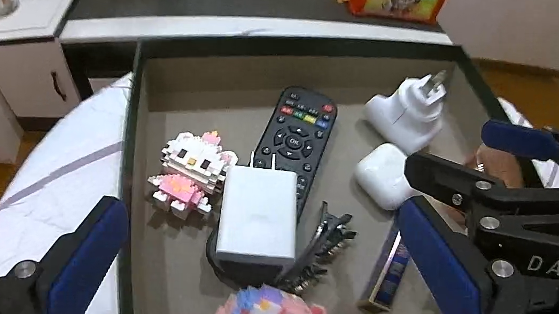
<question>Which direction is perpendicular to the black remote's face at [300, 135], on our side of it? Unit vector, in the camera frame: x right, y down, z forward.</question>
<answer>[0.22, -0.50, -0.84]</answer>
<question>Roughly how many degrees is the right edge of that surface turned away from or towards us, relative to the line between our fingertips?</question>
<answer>away from us by 9°</answer>
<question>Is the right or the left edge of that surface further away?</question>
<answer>the right edge</answer>
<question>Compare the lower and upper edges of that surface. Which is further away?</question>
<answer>the upper edge</answer>
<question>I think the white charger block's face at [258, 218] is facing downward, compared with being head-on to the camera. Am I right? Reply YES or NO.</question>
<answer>NO</answer>
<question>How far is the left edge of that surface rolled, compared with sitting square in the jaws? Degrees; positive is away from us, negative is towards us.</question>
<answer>-6</answer>
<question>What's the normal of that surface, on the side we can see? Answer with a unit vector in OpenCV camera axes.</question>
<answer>[0.16, -0.48, -0.86]</answer>
